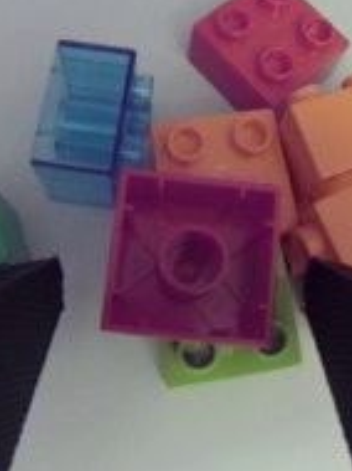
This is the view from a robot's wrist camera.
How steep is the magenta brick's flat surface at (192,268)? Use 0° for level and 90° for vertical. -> 7°
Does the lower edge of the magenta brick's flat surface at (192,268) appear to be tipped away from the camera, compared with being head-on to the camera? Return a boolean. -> False
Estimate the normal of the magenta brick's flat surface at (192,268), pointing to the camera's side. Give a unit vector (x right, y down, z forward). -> x=-0.02, y=-0.27, z=-0.96
